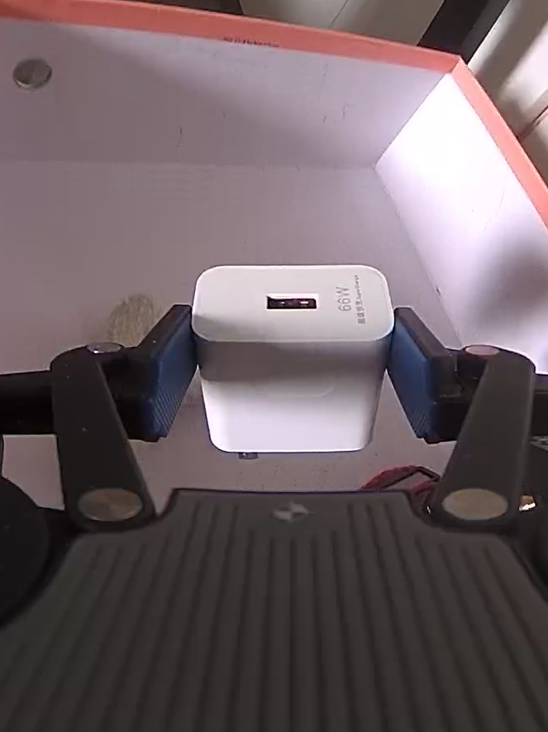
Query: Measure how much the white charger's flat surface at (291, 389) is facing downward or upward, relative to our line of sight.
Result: 44 degrees down
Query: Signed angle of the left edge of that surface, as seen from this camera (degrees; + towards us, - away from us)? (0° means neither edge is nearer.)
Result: -2
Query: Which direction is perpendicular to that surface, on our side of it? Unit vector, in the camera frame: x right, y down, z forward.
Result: [-0.05, 0.67, -0.74]
